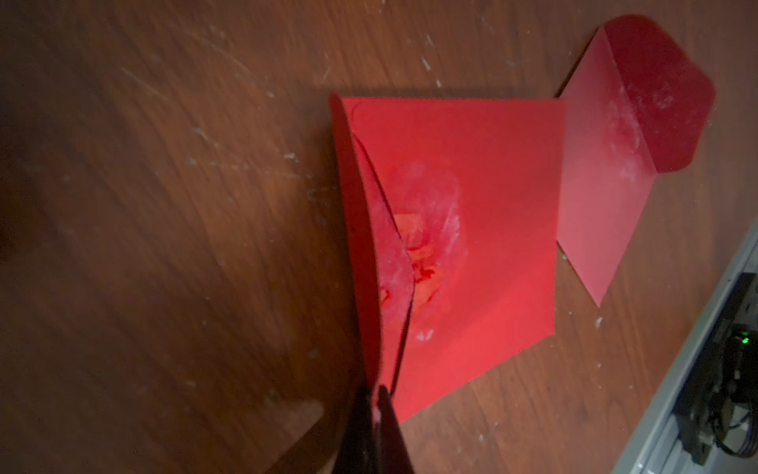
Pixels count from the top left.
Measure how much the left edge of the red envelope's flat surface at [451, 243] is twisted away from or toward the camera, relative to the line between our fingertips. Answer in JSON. {"direction": "toward", "degrees": 28}
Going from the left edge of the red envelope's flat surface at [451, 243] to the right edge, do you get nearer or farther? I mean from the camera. Farther.
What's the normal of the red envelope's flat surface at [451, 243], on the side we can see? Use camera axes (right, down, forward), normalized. x=0.49, y=0.08, z=-0.87
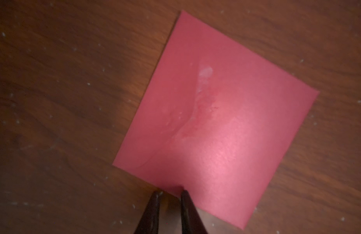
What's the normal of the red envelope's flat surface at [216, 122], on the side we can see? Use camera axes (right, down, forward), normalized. x=0.10, y=0.02, z=-1.00
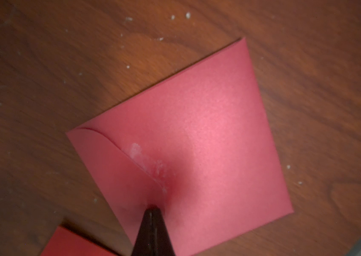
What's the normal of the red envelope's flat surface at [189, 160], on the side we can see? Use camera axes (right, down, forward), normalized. x=0.20, y=0.18, z=-0.96
